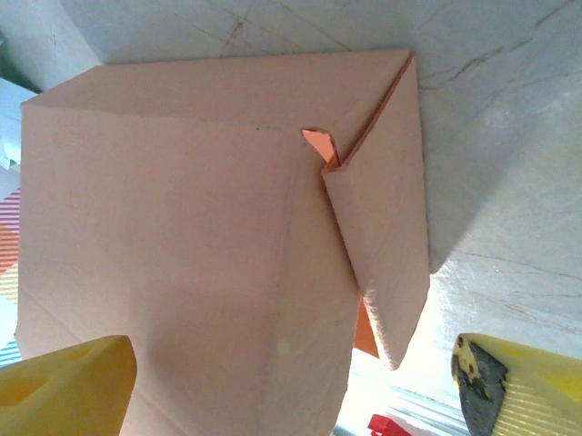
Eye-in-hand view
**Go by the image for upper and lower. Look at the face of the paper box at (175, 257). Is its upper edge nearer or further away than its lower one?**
Nearer.

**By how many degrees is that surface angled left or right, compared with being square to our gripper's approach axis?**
Left by 38°.

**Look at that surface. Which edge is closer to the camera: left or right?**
Right.

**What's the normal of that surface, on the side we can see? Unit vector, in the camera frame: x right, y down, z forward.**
[-0.59, 0.07, -0.80]

